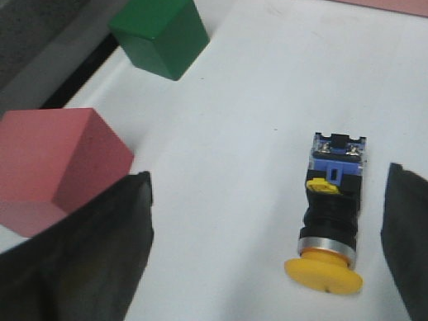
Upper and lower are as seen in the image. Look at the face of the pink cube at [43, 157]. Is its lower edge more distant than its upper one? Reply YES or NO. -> NO
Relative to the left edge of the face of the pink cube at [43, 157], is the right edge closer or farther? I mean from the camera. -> Closer.
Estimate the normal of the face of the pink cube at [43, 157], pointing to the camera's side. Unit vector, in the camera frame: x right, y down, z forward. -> [-0.28, -0.48, -0.83]
